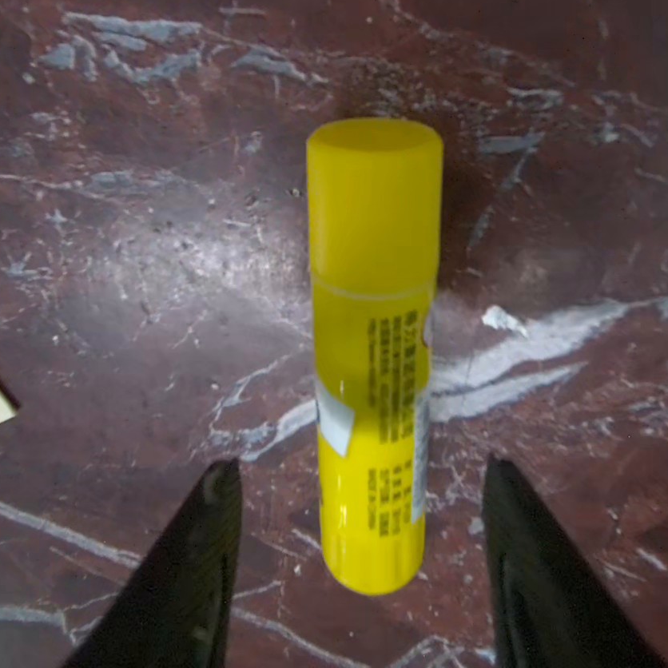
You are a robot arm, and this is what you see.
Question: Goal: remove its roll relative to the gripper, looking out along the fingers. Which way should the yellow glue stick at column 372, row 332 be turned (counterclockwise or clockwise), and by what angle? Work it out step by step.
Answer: Ends: upper column 371, row 118; lower column 373, row 594
Axis, lower to upper (right, down, forward): x=-0.03, y=-0.84, z=-0.55
Fingers: x=0.05, y=-0.66, z=0.75
Result: Turn it 1 degree clockwise

